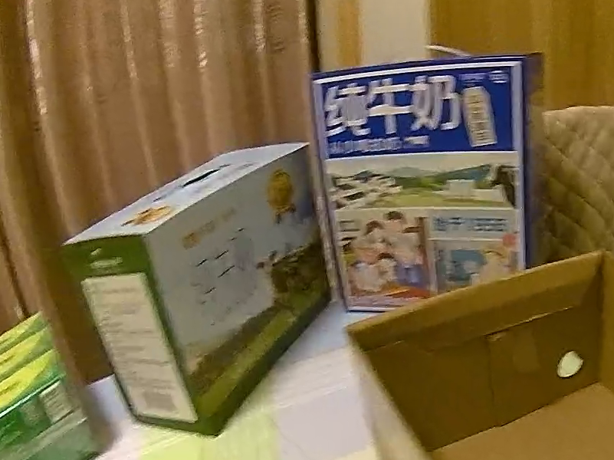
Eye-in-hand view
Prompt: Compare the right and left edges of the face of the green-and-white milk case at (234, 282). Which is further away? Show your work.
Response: Normal (right, down, forward): x=0.85, y=-0.02, z=-0.53
Result: The right edge

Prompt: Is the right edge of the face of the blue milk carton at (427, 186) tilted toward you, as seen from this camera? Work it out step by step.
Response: Normal (right, down, forward): x=-0.50, y=0.35, z=-0.79
Result: Yep

